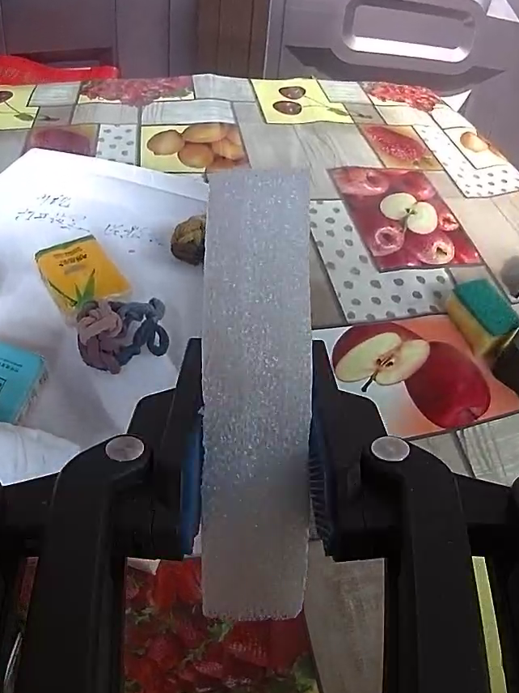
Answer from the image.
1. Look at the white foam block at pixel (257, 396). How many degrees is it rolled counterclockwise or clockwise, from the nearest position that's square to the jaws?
1° counterclockwise
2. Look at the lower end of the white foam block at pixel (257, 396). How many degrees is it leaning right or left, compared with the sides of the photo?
0°
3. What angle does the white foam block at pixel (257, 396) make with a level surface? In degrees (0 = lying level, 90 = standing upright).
40°
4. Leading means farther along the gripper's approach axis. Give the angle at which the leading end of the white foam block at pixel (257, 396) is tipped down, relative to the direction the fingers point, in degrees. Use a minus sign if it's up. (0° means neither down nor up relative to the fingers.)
-65
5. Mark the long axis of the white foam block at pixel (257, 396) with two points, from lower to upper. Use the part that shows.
(259, 619) and (256, 170)
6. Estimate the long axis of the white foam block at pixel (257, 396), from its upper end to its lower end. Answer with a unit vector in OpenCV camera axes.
(0.01, 1.00, 0.05)
